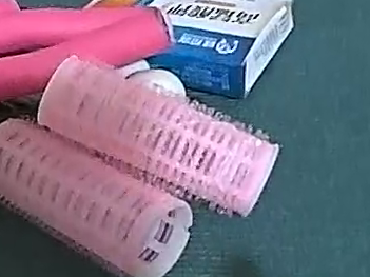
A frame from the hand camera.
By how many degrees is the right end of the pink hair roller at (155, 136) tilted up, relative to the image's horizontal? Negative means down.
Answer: -24
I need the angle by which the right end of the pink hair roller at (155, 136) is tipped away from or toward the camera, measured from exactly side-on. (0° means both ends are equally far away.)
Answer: Toward the camera by 9 deg.
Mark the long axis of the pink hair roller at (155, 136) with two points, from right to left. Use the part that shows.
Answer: (265, 184) and (46, 87)
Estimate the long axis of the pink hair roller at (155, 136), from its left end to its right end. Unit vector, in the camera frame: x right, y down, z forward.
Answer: [0.91, 0.40, -0.10]
